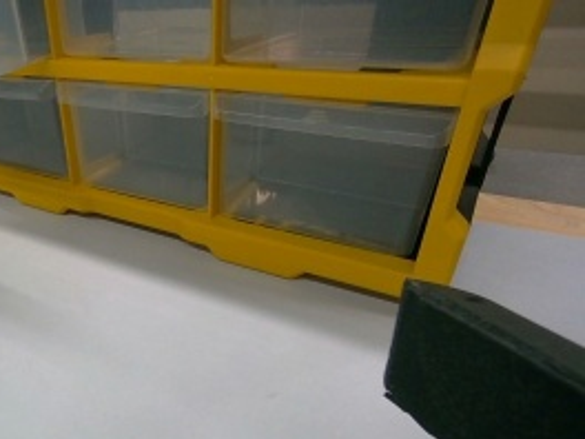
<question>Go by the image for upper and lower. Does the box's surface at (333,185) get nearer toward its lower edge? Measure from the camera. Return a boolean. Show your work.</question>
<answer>Normal (right, down, forward): (-0.33, 0.41, -0.85)
Result: false</answer>
